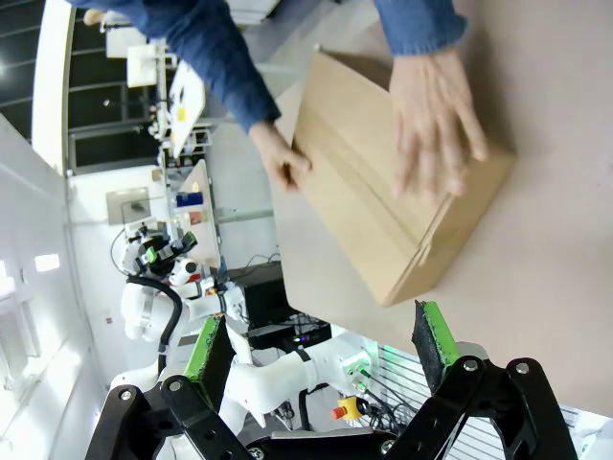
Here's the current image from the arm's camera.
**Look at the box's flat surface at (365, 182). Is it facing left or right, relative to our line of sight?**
left

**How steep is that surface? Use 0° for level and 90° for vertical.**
1°

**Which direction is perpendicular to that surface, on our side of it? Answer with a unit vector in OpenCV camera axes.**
x=-0.88, y=0.15, z=-0.45

